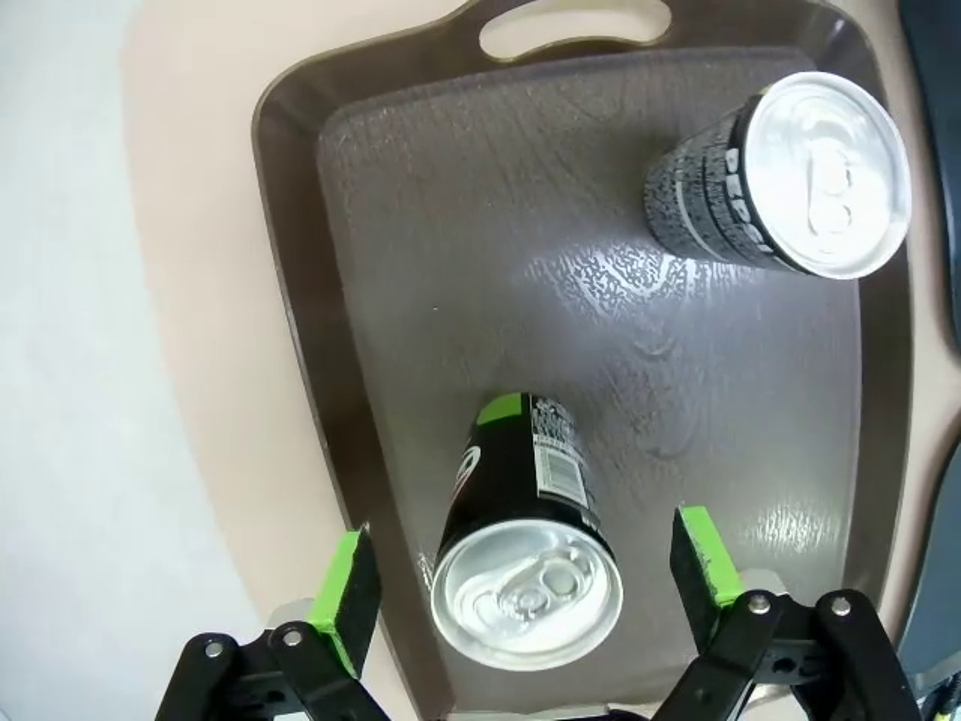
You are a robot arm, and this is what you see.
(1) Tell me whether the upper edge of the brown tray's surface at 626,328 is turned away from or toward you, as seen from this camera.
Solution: toward
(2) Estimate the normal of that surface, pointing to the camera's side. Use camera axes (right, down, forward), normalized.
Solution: x=-0.05, y=0.24, z=-0.97
